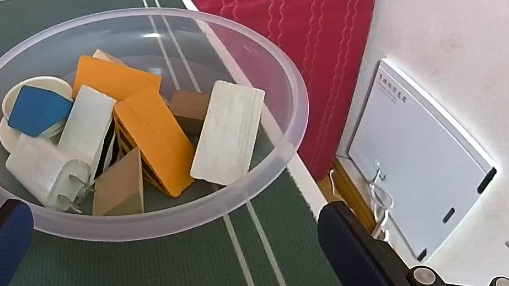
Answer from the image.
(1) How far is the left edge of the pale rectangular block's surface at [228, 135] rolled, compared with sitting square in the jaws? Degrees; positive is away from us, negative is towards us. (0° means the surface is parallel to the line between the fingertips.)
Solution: 4
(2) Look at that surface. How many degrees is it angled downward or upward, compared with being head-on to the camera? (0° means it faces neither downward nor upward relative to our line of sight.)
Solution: Up by 18°.
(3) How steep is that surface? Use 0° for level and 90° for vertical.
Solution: 29°.
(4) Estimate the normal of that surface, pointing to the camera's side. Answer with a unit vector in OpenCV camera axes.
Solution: (0.15, -0.28, -0.95)
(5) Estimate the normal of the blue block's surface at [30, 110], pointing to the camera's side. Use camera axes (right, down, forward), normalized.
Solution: (-0.06, -0.28, -0.96)
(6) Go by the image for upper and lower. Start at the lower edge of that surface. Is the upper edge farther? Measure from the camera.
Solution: Yes.
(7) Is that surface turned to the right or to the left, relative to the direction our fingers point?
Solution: Left.
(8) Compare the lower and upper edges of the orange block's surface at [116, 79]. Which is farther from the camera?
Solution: Upper.
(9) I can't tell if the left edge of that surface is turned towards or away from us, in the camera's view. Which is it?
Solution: Towards.
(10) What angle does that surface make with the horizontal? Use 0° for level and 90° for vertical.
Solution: 48°.
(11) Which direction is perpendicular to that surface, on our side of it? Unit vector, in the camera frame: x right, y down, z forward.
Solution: (0.69, -0.12, -0.72)
